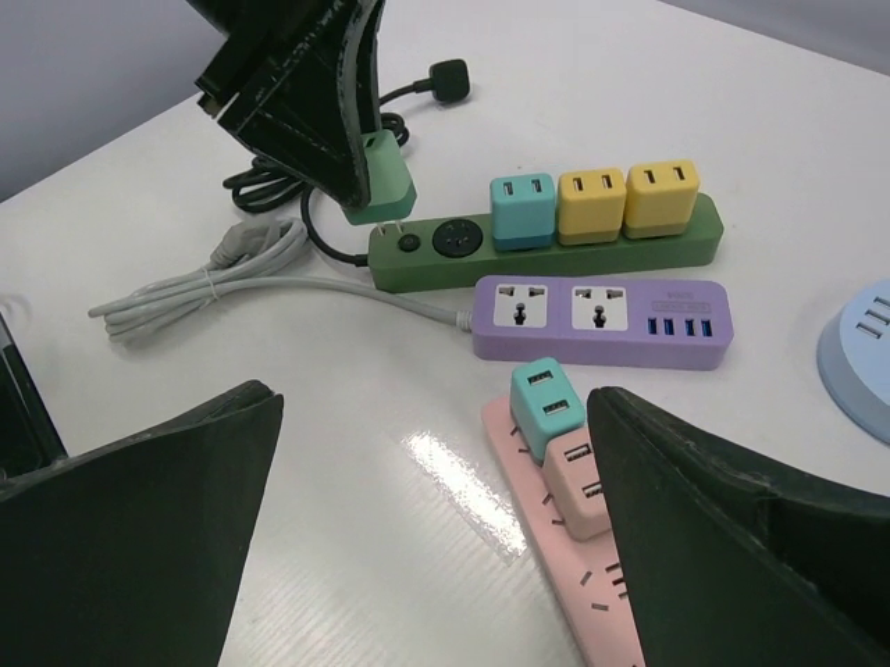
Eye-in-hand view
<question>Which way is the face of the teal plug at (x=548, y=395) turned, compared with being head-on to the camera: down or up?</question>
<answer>Up</answer>
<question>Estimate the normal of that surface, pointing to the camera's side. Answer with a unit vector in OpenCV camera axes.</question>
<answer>x=-0.12, y=-0.57, z=-0.81</answer>
